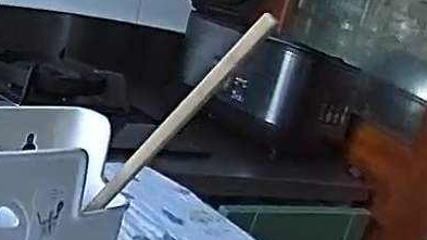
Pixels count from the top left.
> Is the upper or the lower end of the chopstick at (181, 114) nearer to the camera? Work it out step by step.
Ends: upper (273, 16); lower (88, 215)
Axis, lower to upper (right, down, forward): (0.66, -0.68, -0.33)
Result: Upper
